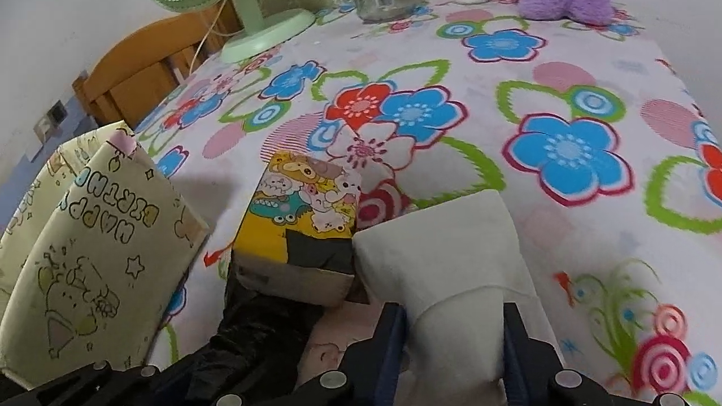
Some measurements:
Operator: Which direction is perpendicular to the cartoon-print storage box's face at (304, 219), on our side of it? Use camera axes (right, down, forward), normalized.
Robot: (0.28, -0.71, -0.64)
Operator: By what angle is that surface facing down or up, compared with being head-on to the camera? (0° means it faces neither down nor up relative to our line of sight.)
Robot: up by 44°
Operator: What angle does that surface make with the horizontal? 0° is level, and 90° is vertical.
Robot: 34°
